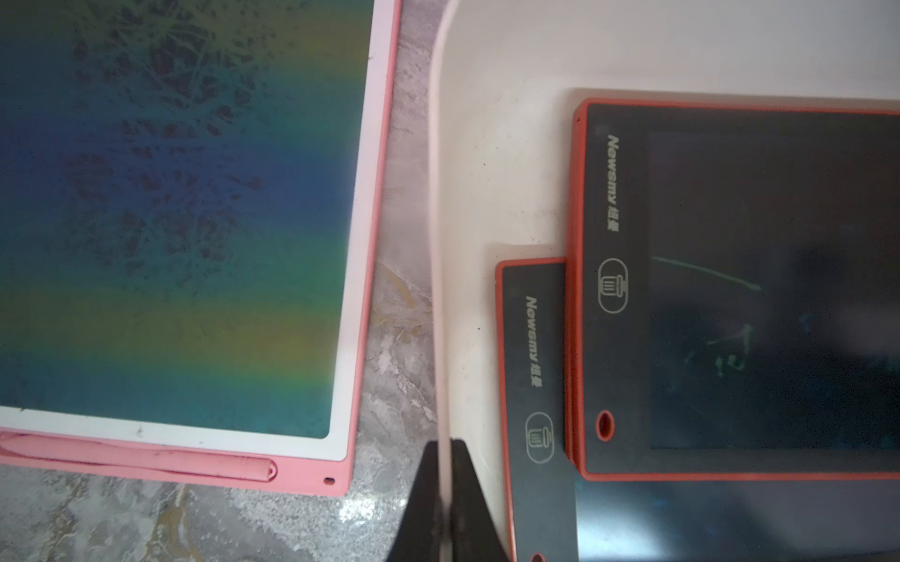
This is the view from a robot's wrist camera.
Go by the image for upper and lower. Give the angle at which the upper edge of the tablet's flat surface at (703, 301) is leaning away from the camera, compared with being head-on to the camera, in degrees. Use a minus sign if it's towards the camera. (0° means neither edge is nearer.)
-4
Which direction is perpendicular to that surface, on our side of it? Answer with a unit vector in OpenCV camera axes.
(0.04, 0.01, -1.00)
